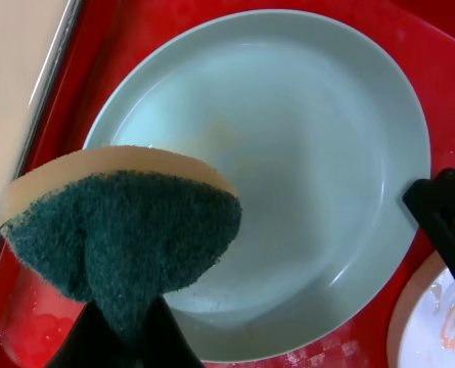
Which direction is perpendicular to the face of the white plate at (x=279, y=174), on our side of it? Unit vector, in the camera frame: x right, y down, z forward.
(0.34, 0.25, -0.91)

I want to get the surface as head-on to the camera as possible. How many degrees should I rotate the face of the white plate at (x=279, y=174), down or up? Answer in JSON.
{"turn": "up", "degrees": 15}

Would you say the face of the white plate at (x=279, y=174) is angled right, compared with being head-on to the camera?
yes

